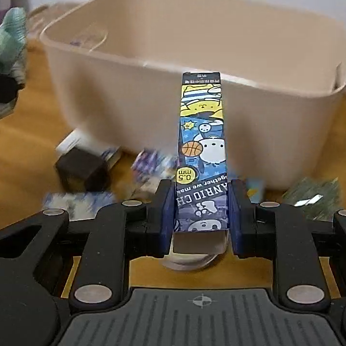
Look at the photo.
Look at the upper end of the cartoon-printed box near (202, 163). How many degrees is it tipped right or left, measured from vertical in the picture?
left by 1 degree
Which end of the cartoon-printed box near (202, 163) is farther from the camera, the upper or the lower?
upper
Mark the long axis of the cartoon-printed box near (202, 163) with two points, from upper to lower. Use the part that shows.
(201, 72) and (203, 253)
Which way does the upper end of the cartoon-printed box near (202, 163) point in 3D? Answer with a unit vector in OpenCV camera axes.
(0.05, -0.75, 0.66)
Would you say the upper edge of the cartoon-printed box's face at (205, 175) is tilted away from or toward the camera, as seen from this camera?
away
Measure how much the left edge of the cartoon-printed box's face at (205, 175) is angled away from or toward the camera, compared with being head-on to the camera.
away by 1 degree
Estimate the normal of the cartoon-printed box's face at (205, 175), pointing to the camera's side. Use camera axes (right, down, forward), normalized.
(-0.08, -0.66, -0.75)
